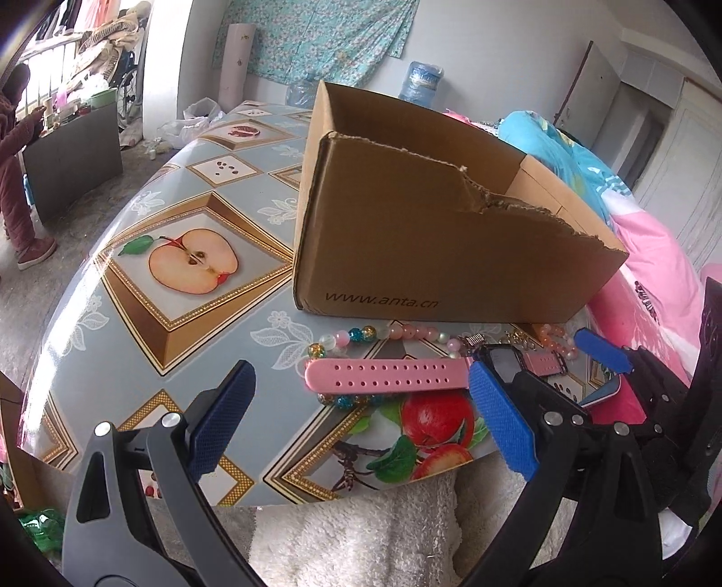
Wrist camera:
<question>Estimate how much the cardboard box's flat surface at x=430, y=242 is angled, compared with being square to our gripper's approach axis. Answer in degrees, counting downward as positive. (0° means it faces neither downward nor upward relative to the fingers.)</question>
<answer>35</answer>
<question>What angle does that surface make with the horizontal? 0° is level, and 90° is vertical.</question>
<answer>89 degrees.</answer>
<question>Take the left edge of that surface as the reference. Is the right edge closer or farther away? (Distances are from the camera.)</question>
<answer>Farther away.</answer>
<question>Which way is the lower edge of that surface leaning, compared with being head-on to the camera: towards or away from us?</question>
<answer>Away from us.</answer>
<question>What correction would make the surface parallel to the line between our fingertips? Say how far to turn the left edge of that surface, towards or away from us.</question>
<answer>Turn it away from us by 7 degrees.</answer>
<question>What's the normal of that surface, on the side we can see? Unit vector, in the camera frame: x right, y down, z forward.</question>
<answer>x=0.11, y=0.78, z=-0.62</answer>
